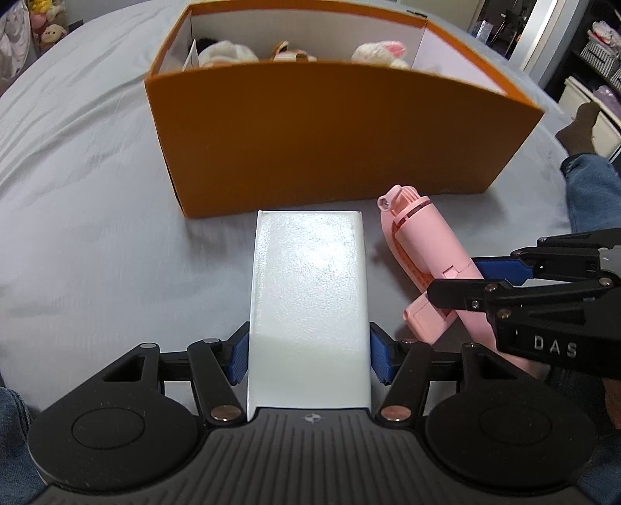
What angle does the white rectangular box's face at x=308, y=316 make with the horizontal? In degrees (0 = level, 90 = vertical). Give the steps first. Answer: Normal (right, down, forward): x=0.00, y=-0.38, z=-0.92
Up: x=0.14, y=-0.48, z=-0.86
Result: 10 degrees
